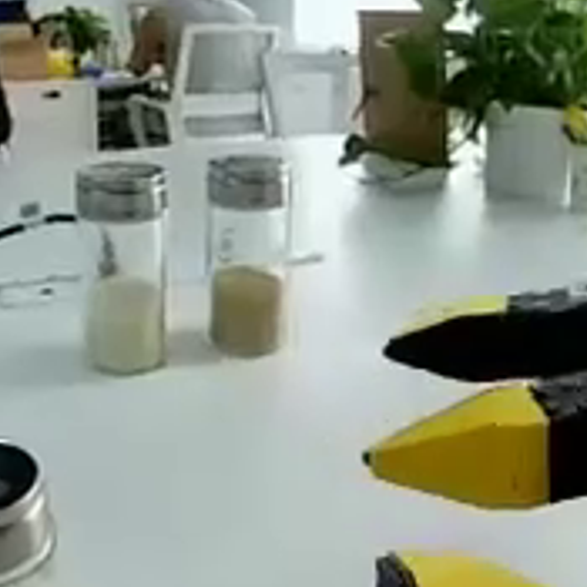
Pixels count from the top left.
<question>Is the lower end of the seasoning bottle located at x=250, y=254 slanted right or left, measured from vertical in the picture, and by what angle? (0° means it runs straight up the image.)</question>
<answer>0°</answer>
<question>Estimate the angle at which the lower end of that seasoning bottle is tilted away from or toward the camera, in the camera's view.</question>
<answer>17° away</answer>
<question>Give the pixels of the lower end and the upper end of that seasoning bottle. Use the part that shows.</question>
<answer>x=250, y=353 and x=249, y=155</answer>
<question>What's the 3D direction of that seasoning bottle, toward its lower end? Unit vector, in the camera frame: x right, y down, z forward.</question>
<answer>(-0.02, 0.94, 0.34)</answer>
